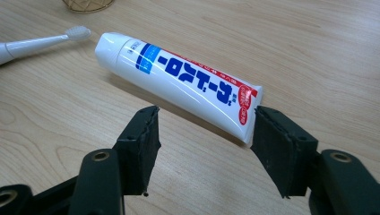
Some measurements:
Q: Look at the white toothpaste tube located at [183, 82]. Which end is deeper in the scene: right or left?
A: Left
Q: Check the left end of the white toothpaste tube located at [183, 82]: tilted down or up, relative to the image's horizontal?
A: Up
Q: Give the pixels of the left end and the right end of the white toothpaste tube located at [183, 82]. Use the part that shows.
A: [98, 43] and [261, 119]
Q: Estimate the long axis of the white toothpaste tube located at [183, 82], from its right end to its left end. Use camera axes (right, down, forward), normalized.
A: [-0.90, -0.43, 0.07]
